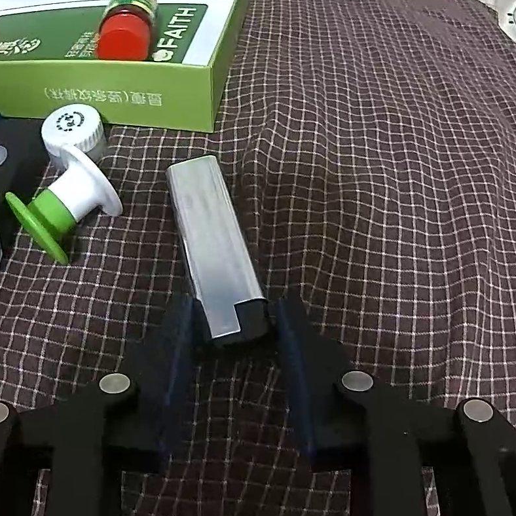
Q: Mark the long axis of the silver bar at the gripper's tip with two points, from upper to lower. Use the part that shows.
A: (188, 159) and (244, 343)
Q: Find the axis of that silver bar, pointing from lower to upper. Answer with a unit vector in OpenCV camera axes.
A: (-0.31, -0.85, 0.43)
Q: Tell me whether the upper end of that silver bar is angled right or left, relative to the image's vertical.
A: Left
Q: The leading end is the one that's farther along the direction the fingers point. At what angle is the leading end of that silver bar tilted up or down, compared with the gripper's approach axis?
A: 40° up
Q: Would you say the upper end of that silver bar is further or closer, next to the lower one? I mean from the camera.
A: Further
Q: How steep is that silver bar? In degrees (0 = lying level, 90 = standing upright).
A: 2°
